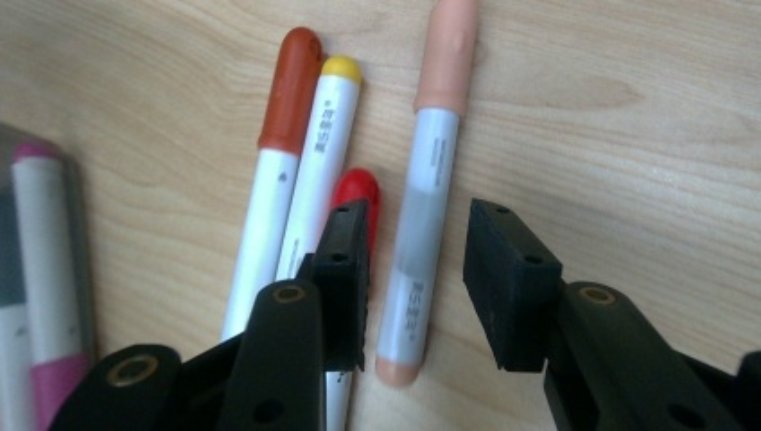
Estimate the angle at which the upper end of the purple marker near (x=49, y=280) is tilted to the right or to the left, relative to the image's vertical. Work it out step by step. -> Ends: upper (x=35, y=142); lower (x=63, y=422)
Result: left by 6°
